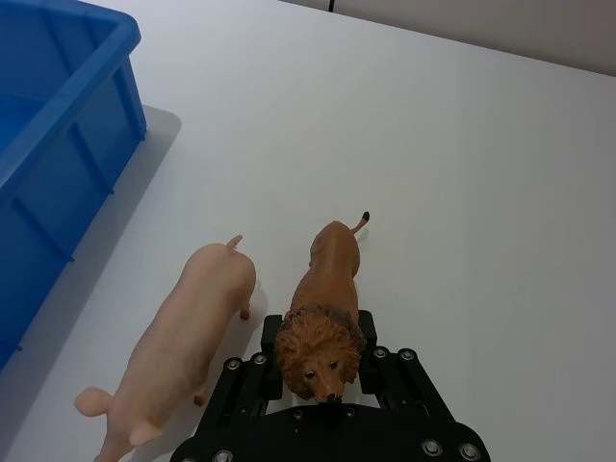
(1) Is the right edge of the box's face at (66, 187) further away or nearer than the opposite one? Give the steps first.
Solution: Normal (right, down, forward): x=0.97, y=0.24, z=0.08
Result: further away
